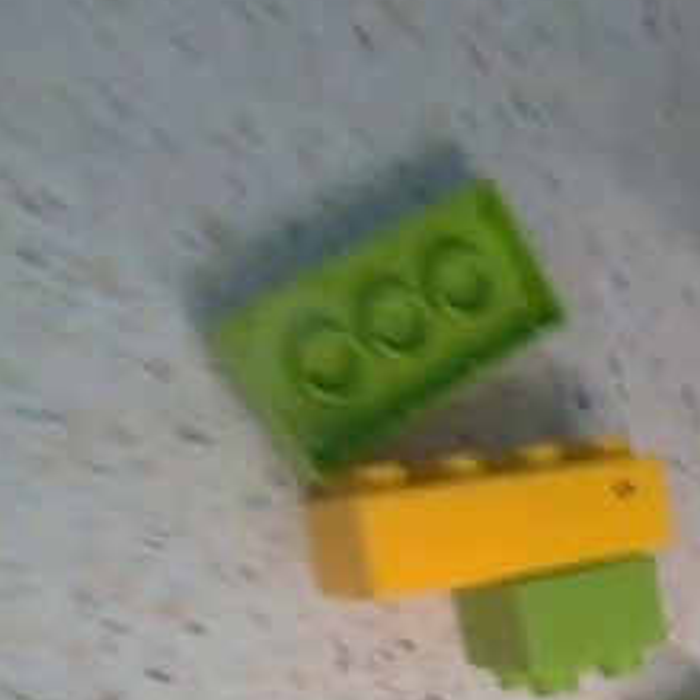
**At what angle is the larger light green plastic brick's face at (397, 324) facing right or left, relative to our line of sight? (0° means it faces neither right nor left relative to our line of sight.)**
right by 23°

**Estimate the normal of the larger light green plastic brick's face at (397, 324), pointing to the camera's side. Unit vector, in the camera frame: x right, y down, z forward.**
(0.35, -0.12, -0.93)

